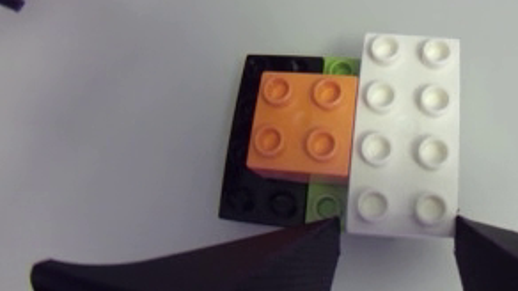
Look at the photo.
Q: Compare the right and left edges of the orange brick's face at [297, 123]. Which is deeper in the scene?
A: Left
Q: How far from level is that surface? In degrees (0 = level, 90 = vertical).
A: 0 degrees
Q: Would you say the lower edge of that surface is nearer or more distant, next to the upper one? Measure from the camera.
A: Nearer
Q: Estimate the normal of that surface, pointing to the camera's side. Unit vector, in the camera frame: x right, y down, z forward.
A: [-0.31, -0.25, -0.92]
